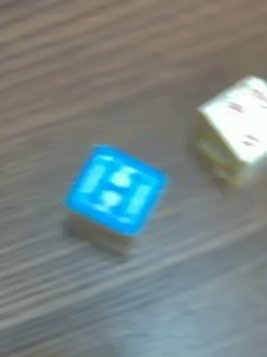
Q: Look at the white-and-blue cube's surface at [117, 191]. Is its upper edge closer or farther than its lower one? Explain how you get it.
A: Normal (right, down, forward): (-0.01, -0.35, -0.94)
Result: farther
